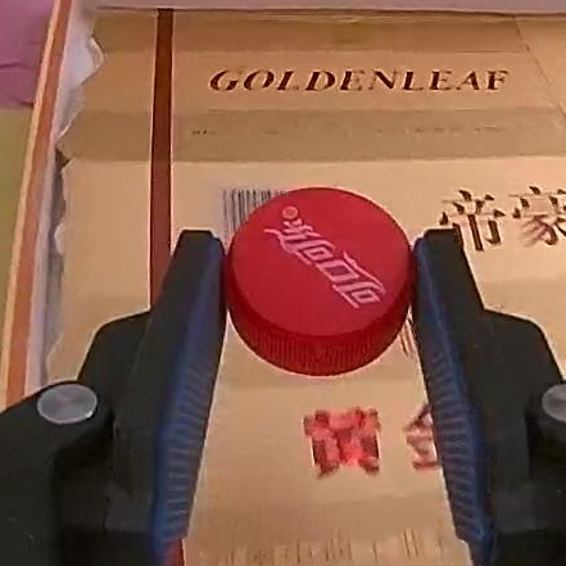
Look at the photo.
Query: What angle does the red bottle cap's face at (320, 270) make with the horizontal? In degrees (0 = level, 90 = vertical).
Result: 12 deg
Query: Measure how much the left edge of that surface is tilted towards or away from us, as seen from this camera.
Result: 2 deg towards
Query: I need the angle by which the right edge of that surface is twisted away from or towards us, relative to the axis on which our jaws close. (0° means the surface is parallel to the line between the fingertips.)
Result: 1 deg away
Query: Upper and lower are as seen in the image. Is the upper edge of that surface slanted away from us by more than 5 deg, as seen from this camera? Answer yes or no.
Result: yes
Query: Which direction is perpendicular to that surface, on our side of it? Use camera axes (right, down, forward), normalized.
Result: (-0.01, -0.33, -0.94)
